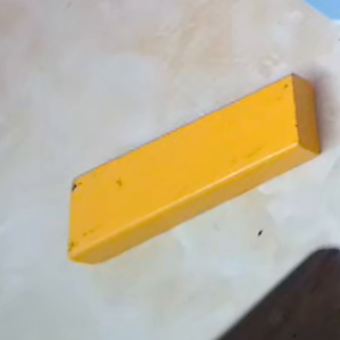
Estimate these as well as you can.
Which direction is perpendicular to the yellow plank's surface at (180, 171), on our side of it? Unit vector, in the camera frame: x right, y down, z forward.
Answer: (-0.62, -0.26, -0.74)
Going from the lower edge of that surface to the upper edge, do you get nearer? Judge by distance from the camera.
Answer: No
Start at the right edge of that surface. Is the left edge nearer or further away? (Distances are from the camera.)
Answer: Further away
